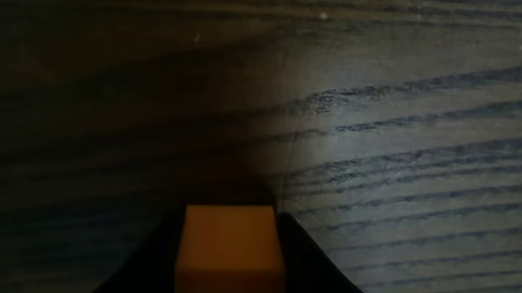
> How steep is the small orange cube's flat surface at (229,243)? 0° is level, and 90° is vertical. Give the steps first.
Normal (right, down, forward): [0.03, -0.87, -0.49]
Up: [0.13, 0.36, -0.92]
Result: 82 degrees
